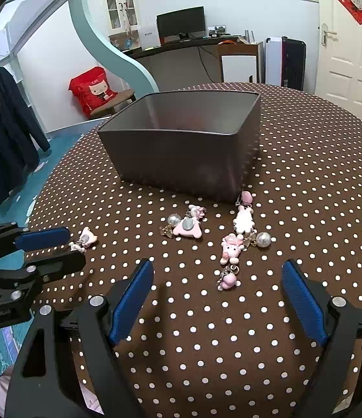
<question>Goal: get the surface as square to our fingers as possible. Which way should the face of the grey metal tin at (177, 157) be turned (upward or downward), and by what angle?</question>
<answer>turn it up by 39°</answer>
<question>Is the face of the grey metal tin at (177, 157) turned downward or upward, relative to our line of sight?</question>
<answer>down</answer>
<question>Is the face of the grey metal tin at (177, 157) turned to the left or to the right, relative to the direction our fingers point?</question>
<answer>left</answer>
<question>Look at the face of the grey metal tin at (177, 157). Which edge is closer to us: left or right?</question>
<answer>right</answer>
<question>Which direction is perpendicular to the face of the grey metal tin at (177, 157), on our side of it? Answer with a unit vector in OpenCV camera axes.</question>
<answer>x=-0.44, y=0.75, z=-0.49</answer>
